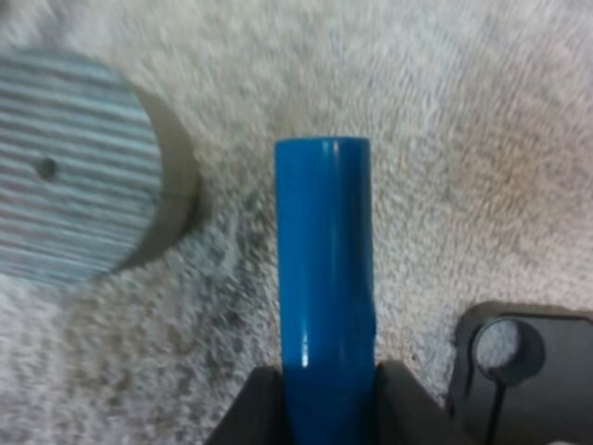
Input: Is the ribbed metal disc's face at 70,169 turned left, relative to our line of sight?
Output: yes
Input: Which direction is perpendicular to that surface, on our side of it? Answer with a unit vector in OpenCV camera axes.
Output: (-0.07, 0.09, -0.99)
